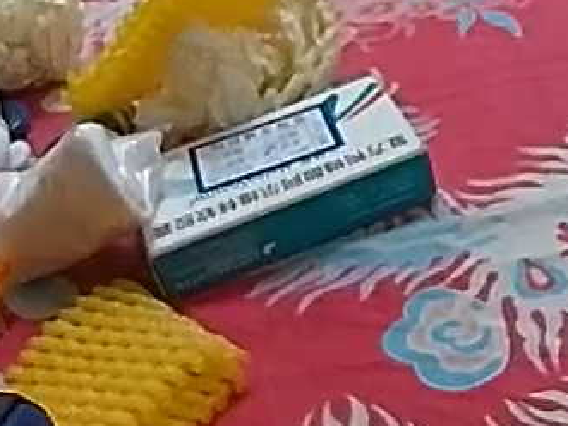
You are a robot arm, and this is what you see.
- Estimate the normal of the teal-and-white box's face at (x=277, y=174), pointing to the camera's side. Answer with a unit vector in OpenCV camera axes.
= (-0.25, -0.75, -0.61)
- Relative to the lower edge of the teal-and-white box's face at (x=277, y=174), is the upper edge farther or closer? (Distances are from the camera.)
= farther
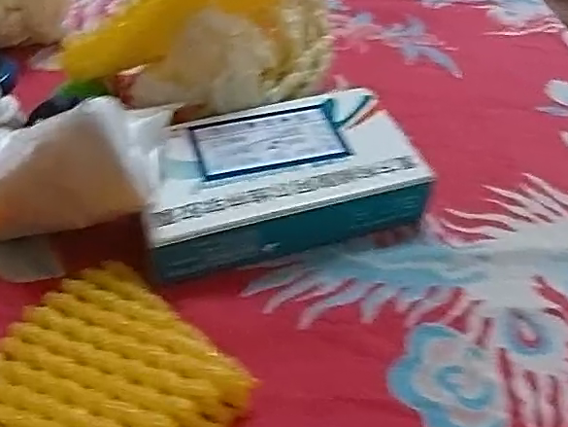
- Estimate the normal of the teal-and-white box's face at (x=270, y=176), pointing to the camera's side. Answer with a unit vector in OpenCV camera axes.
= (0.04, -0.68, -0.73)
